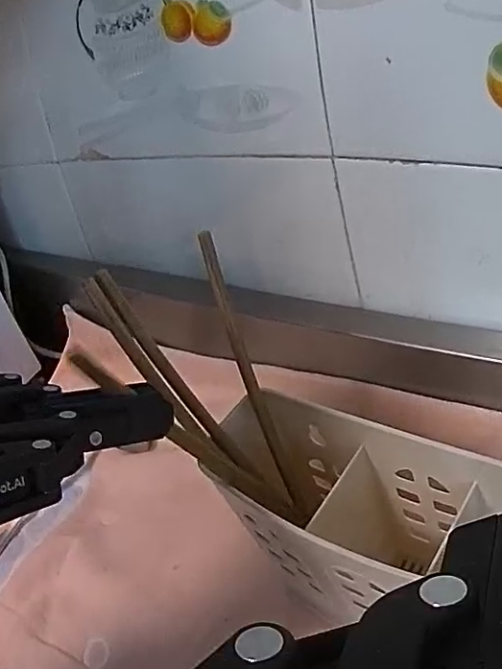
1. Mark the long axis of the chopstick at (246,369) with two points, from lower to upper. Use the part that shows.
(301,504) and (202,230)
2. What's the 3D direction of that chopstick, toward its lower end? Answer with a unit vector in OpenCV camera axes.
x=0.33, y=0.94, z=0.12
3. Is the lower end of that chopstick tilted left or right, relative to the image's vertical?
Right
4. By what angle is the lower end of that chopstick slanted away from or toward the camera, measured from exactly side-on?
10° away
